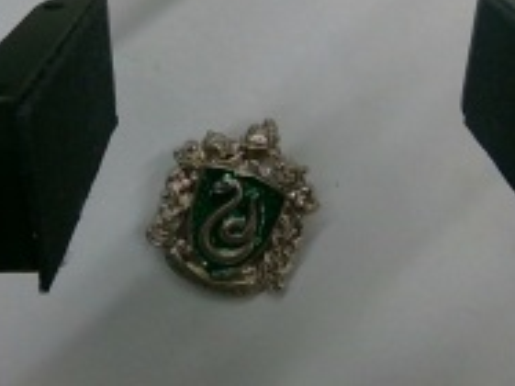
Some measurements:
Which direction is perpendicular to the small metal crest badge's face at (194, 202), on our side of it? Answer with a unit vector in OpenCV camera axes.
[-0.04, 0.24, -0.97]
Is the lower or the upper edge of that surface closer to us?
The upper edge.
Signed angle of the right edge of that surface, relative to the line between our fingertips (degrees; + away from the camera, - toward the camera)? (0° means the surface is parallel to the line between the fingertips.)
-3
